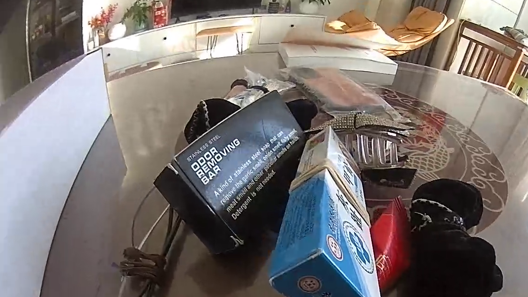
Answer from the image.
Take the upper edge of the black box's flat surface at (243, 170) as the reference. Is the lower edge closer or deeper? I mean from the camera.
closer
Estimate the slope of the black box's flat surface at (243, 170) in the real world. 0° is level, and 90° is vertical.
42 degrees
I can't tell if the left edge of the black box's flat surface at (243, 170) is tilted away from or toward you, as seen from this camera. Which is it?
toward
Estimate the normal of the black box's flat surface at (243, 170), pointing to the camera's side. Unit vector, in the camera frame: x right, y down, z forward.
[0.55, -0.46, -0.69]
